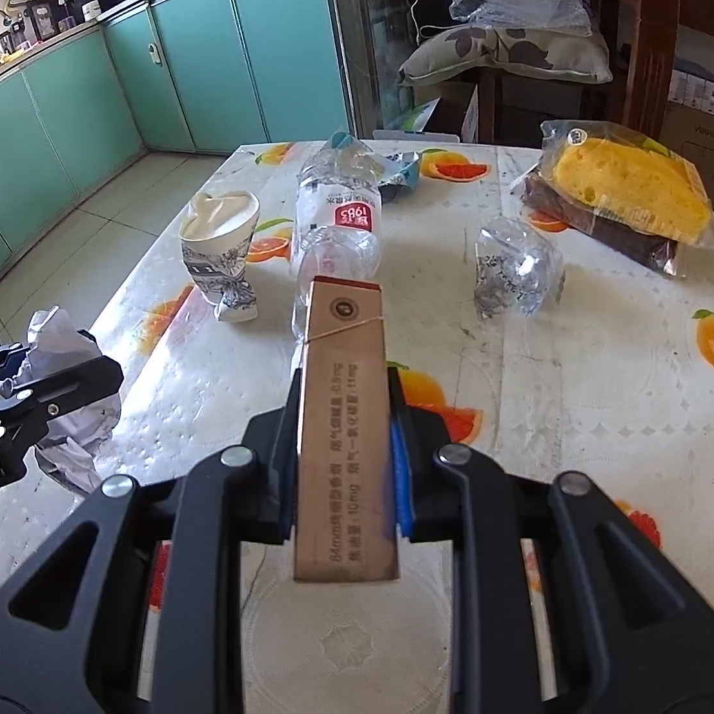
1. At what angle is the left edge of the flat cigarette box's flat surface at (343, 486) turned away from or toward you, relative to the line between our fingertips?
7 deg toward
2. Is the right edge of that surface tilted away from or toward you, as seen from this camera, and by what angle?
7 deg away
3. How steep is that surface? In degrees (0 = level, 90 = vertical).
15 deg
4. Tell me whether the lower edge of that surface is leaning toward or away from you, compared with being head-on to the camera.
Toward
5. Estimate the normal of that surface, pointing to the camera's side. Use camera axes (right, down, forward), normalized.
x=0.14, y=-0.56, z=-0.82
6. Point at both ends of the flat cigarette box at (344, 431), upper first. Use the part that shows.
(344, 276) and (344, 584)
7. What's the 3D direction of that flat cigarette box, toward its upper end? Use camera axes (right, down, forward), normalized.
x=-0.02, y=-0.84, z=0.54
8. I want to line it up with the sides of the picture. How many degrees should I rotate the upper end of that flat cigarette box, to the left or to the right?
0 deg
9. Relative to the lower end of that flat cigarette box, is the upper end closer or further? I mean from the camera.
Further
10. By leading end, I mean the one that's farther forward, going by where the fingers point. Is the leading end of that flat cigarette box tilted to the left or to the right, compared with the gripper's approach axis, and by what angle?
0 deg
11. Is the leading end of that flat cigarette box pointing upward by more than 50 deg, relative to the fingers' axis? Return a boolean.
False
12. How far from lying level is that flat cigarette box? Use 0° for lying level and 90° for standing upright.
2 deg
